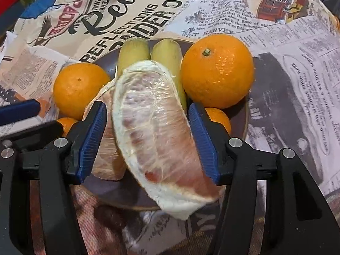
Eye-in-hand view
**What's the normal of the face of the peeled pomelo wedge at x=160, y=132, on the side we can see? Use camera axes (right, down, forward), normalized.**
(0.24, -0.15, -0.96)

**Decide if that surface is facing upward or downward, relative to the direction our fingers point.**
up

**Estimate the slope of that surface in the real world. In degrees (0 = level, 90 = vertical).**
25 degrees

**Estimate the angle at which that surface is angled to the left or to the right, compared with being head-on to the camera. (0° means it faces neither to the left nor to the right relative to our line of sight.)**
right by 11 degrees

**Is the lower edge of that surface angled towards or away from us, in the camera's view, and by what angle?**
towards by 7 degrees

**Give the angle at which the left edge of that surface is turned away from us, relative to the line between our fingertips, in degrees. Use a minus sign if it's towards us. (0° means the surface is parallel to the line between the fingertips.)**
-7

